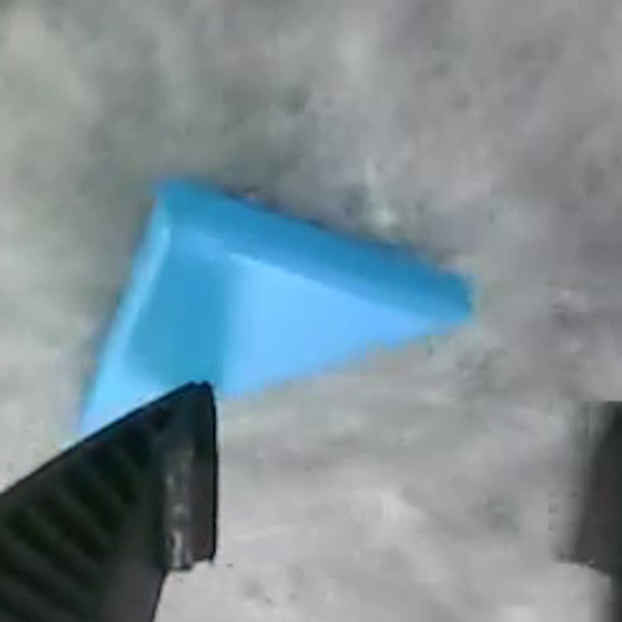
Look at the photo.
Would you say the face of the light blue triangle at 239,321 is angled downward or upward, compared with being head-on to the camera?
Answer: Down.
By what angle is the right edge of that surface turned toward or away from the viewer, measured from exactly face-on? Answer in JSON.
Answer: {"direction": "toward", "degrees": 3}
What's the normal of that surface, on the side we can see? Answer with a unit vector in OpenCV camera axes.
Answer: x=0.01, y=0.61, z=-0.79
